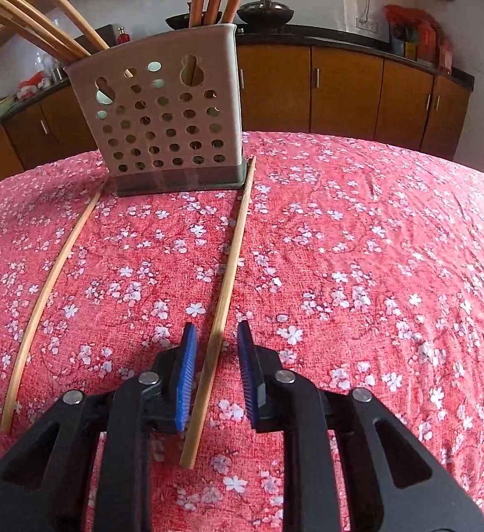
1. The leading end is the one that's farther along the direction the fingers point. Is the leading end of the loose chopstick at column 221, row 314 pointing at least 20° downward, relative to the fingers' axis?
No.
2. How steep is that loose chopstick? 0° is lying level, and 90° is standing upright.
1°.
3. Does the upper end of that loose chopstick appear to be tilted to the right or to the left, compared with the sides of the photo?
Right.
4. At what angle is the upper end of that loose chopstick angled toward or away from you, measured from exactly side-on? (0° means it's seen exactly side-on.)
39° away.
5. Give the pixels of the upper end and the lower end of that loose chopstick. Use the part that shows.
column 253, row 156 and column 185, row 468
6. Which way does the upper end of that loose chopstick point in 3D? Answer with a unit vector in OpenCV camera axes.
[0.14, -0.79, 0.60]
